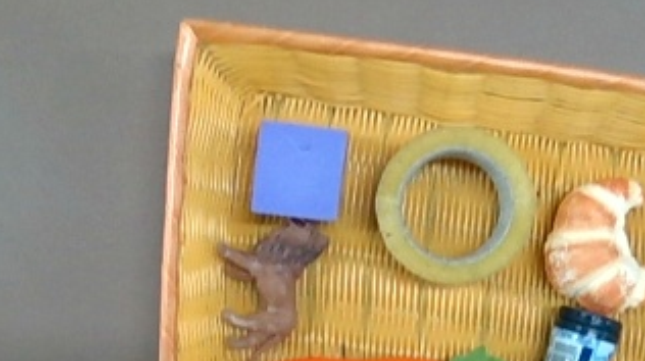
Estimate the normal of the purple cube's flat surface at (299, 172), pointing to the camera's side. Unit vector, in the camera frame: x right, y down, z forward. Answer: x=-0.10, y=-0.08, z=-0.99
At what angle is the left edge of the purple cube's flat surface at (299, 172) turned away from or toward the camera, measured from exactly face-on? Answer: Away from the camera by 7°.
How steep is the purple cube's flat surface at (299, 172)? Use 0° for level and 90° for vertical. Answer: 2°.
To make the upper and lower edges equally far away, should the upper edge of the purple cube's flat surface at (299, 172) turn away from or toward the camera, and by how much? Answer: Turn it toward the camera by 5°.
